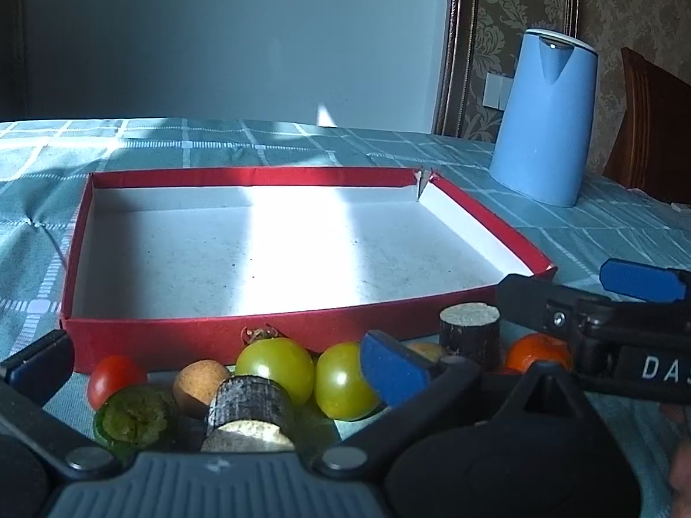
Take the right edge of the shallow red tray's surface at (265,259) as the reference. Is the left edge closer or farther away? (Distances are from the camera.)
Closer.
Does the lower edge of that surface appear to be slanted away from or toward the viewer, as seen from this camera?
Toward.
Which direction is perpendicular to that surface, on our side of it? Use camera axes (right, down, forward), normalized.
(0.20, -0.85, -0.49)
